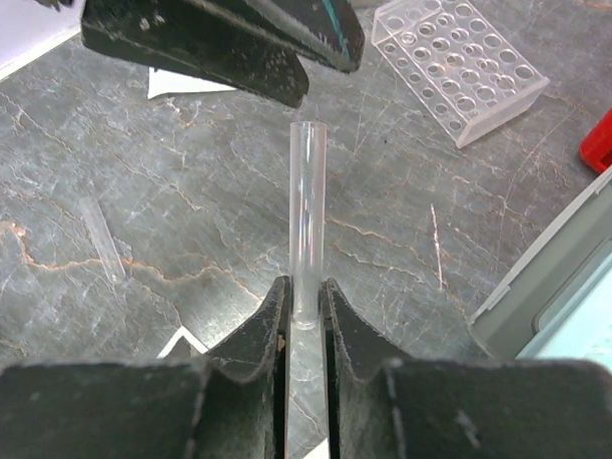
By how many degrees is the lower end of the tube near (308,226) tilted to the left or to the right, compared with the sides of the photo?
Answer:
left by 2°
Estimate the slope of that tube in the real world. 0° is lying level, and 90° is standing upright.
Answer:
20°
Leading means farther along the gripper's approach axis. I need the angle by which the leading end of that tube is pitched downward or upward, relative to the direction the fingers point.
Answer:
up by 41°
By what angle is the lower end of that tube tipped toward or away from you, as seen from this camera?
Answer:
0°
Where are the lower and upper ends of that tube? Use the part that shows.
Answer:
(304,329) and (312,122)
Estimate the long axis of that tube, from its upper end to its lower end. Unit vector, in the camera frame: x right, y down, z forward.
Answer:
(-0.04, 1.00, 0.00)
